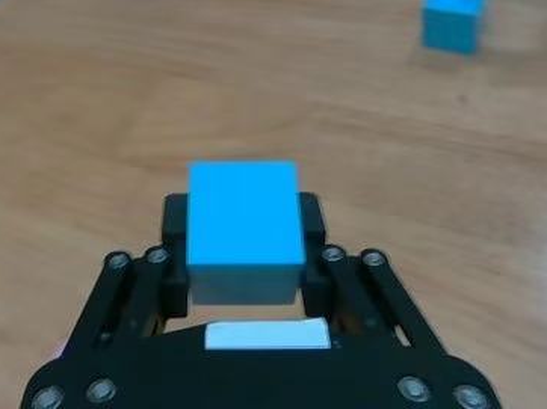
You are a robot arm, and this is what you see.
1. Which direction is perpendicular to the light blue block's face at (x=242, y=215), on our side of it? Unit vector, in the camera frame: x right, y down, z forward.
[0.02, -0.60, -0.80]
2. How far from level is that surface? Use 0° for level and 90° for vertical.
10 degrees
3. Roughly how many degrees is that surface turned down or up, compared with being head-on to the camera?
up by 36 degrees
